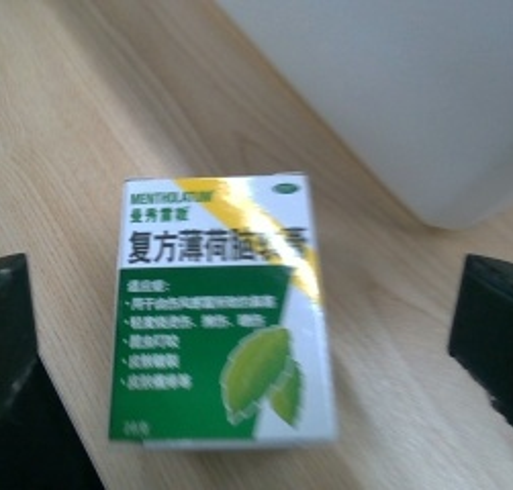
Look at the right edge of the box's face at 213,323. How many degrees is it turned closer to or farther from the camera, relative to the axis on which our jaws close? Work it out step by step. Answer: Normal (right, down, forward): x=0.04, y=-0.37, z=-0.93
Line between the fingertips: x=0.99, y=0.01, z=0.13
Result: 4° closer to the camera
